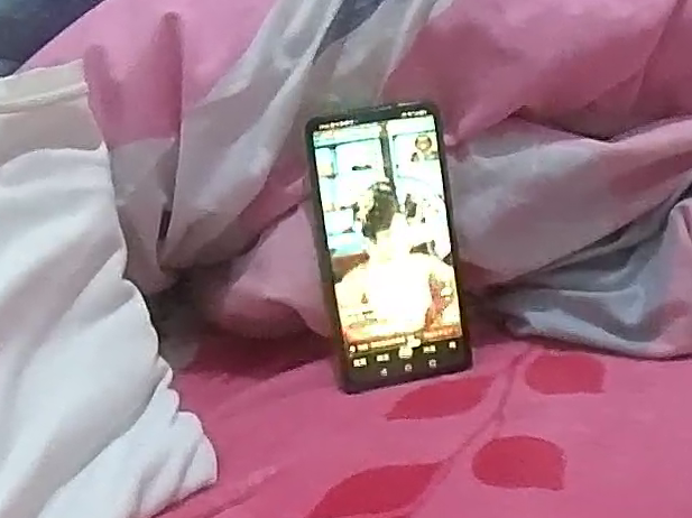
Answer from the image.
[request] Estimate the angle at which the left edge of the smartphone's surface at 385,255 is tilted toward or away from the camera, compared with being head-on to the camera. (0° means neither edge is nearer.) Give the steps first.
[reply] Normal (right, down, forward): [0.05, 0.01, -1.00]
Result: 5° toward
